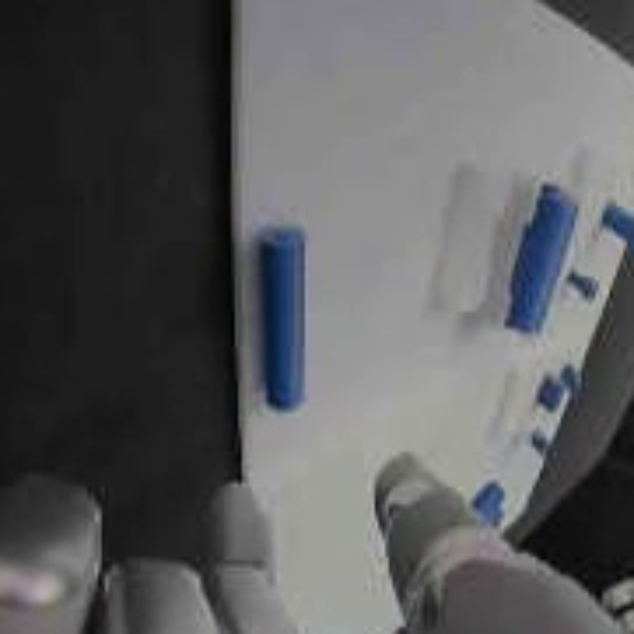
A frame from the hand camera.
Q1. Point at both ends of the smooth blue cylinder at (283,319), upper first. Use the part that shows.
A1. (281,229) and (284,408)

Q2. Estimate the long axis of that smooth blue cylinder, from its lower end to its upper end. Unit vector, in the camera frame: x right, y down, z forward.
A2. [0.03, -0.89, -0.46]

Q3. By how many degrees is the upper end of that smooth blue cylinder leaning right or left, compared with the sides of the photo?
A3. left by 1°

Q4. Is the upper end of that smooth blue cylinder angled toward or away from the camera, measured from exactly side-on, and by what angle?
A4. toward the camera by 28°

